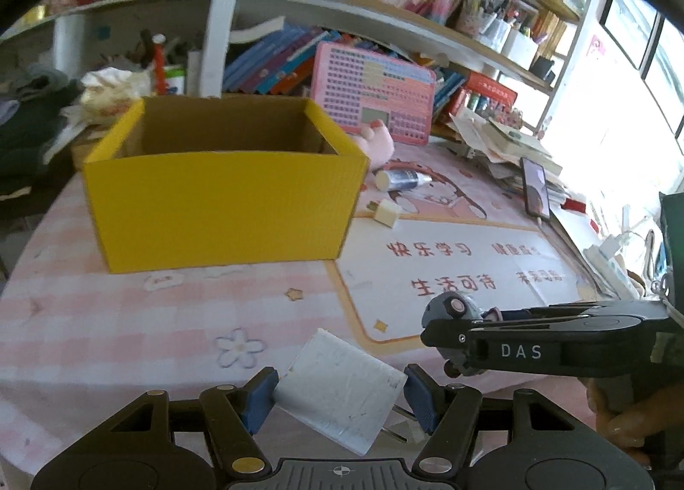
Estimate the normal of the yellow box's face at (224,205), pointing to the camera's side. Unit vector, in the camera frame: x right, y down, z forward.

(0.31, 0.65, -0.70)

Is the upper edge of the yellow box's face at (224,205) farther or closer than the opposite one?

closer

